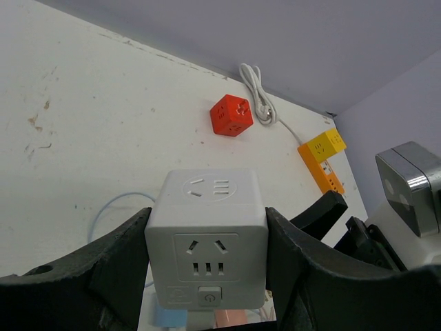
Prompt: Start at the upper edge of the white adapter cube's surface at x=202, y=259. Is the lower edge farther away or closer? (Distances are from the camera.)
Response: farther away

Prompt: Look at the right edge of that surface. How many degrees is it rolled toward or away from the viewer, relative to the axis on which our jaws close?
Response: 0 deg

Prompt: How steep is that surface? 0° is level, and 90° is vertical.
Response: 59 deg

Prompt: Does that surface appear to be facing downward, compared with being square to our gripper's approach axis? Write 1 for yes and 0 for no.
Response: 0

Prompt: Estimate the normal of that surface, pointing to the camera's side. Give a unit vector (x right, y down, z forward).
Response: [-0.01, 0.36, -0.93]

